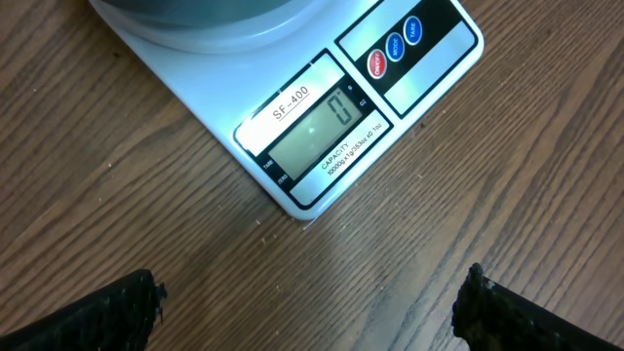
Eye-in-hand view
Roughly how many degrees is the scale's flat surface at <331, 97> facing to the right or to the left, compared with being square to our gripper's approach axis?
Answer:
Right by 10°.
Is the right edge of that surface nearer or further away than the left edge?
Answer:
Further away.
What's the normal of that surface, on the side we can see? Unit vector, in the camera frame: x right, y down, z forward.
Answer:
(0.15, 0.01, -0.99)
